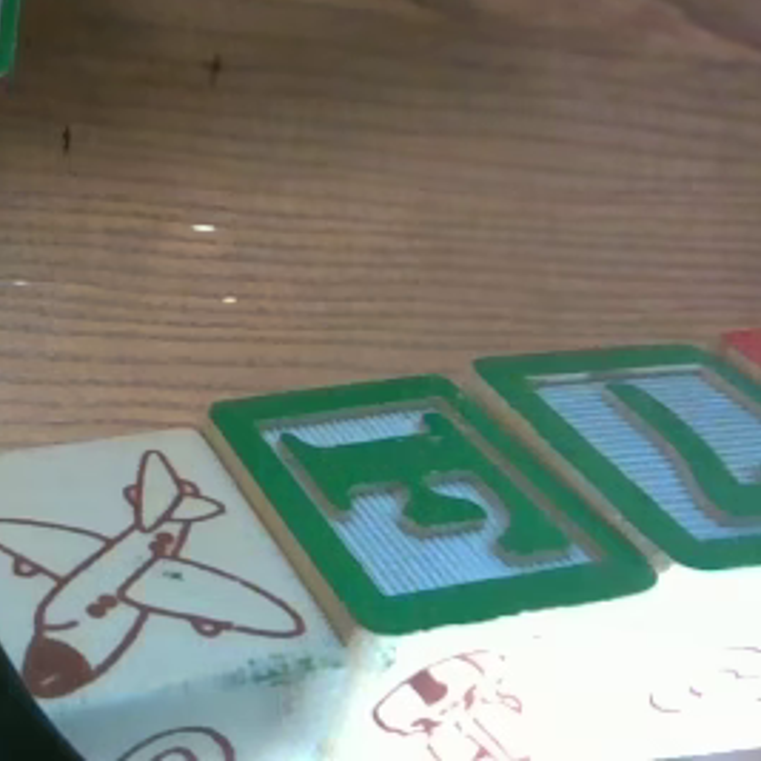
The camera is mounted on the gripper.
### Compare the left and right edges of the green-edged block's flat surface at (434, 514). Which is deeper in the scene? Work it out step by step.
Normal (right, down, forward): [0.29, -0.71, -0.65]
Result: The right edge

